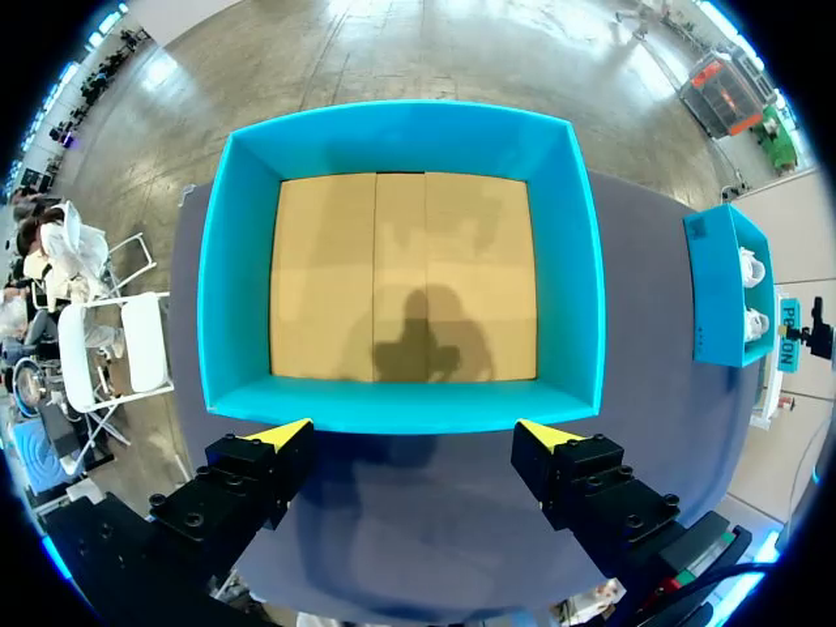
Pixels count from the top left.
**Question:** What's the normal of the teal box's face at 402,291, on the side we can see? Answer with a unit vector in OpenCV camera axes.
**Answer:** x=0.02, y=-0.01, z=-1.00

